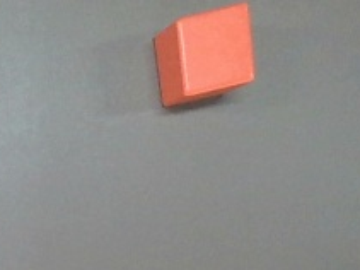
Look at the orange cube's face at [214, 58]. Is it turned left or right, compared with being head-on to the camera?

right

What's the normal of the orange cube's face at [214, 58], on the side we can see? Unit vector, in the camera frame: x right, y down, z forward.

(0.29, -0.06, -0.95)

